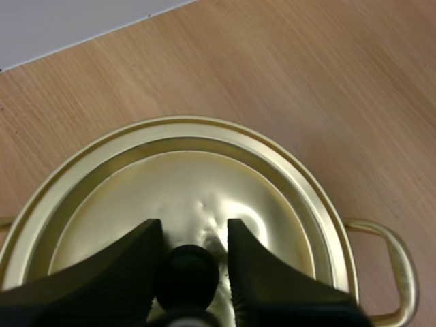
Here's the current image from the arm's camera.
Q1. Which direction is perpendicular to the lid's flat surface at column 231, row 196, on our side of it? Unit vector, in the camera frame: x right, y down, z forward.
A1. (0.07, -0.29, -0.96)

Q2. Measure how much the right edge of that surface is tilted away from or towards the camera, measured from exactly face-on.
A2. 7° away

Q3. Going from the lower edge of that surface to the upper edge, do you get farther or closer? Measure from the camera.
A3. Farther

